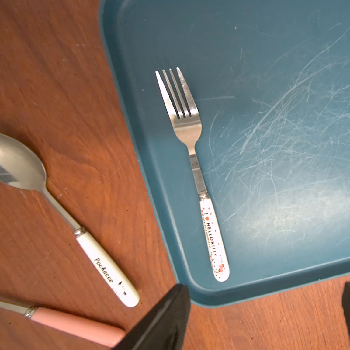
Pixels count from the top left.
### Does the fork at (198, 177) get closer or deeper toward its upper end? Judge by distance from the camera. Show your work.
Ends: upper (172, 68); lower (224, 281)
Axis, lower to upper (right, down, forward): [-0.25, -0.96, -0.14]
Result: Closer

